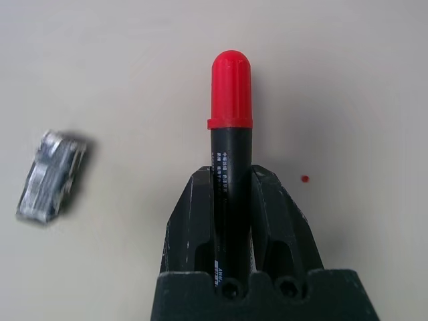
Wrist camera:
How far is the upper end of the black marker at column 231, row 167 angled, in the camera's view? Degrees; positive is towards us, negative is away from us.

0

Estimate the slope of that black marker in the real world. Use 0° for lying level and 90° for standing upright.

3°.

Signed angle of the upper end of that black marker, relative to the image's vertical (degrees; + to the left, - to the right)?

0

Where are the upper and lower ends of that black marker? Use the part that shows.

column 230, row 51 and column 231, row 286

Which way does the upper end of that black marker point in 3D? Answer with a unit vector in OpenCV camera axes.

(0.00, -1.00, 0.02)

